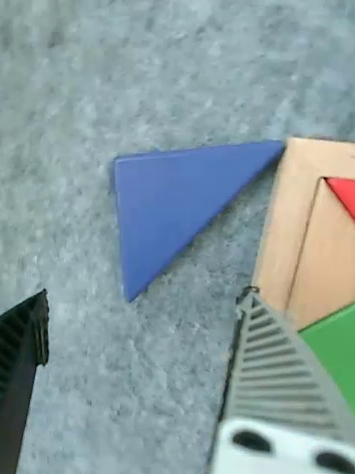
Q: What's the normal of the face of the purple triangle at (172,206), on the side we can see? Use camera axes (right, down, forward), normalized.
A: x=-0.06, y=0.25, z=-0.97
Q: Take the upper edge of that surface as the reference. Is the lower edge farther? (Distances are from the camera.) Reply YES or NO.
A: YES
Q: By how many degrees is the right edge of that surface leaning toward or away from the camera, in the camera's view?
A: Toward by 4°
